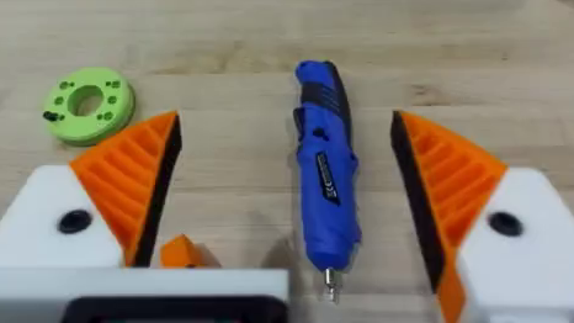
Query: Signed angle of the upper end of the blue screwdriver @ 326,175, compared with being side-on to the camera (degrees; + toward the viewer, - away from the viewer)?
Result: -23
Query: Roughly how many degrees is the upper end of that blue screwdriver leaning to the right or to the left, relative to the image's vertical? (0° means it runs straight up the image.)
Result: 3 degrees left.
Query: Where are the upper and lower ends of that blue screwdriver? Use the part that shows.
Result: 321,60 and 332,301
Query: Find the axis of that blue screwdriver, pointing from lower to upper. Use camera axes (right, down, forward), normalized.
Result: (0.00, -0.92, 0.39)
